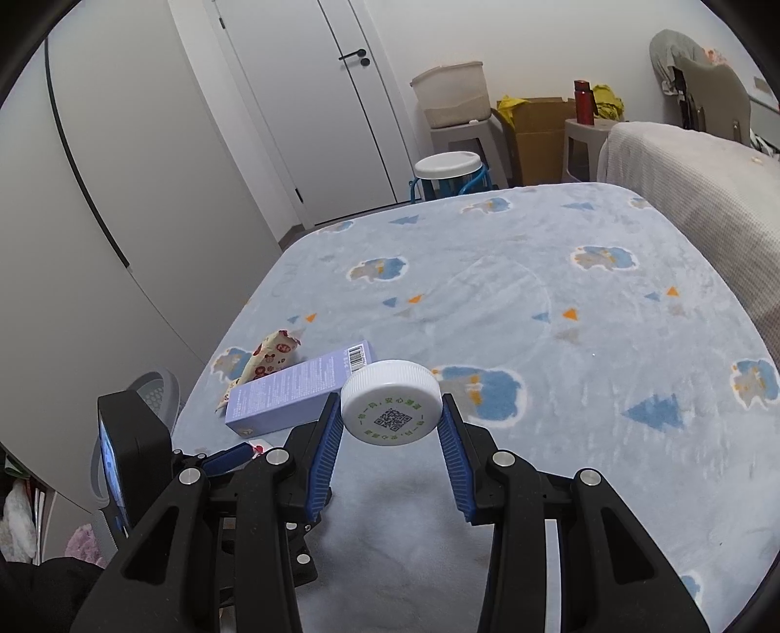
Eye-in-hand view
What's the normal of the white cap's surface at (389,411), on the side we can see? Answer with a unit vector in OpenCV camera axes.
x=0.06, y=0.45, z=-0.89
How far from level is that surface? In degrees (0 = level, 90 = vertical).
78°
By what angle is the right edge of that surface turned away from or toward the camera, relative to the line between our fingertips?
4° away
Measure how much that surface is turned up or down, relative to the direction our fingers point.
14° down
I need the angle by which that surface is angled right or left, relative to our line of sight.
5° right
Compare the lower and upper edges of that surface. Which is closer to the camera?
upper
